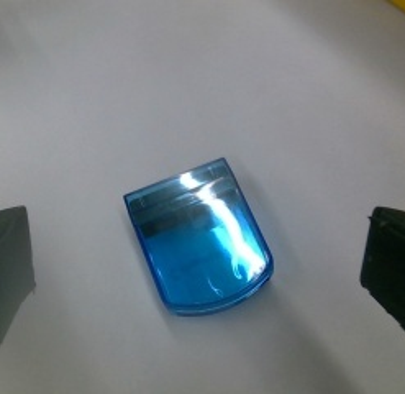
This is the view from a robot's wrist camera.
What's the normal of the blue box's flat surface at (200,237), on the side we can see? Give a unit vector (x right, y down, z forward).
[-0.05, -0.35, -0.93]

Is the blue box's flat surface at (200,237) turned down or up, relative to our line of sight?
Up.

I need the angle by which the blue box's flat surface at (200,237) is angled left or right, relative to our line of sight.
Left by 3 degrees.

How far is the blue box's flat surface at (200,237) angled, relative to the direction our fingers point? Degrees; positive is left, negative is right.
11

